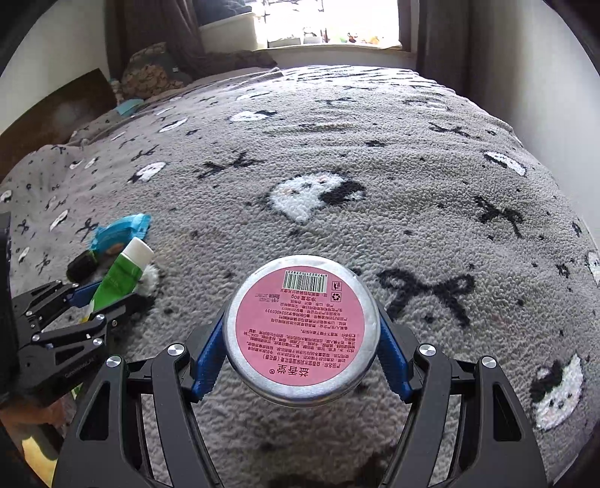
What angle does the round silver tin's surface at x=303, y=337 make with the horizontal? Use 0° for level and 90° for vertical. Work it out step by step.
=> Normal (right, down, forward): x=-0.06, y=-0.60, z=-0.80
Up: x=-0.11, y=-0.62, z=-0.78
Result: 3°
